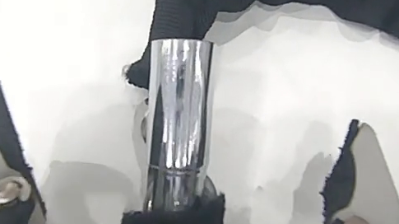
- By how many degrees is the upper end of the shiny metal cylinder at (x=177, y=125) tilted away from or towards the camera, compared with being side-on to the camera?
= towards by 6 degrees
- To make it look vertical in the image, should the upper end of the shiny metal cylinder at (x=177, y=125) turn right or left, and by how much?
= turn it left by 3 degrees
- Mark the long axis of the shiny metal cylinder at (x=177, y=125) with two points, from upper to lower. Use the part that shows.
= (x=181, y=39) and (x=173, y=212)
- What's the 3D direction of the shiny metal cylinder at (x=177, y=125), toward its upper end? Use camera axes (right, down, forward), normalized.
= x=0.05, y=-1.00, z=-0.07
